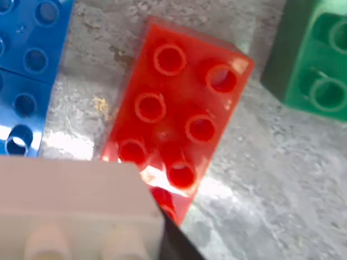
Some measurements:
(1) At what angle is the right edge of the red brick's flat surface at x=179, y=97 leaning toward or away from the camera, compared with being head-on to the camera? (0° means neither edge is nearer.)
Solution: Away by 11 degrees.
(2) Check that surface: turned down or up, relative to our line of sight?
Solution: Down.
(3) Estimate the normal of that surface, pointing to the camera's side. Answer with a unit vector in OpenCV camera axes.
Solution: (0.15, 0.37, -0.92)
